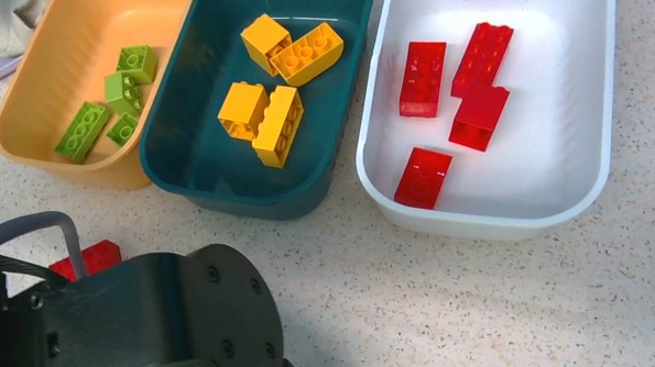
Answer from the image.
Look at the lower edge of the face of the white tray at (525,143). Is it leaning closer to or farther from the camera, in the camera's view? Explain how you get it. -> Normal (right, down, forward): (-0.16, -0.45, -0.88)
Result: Closer
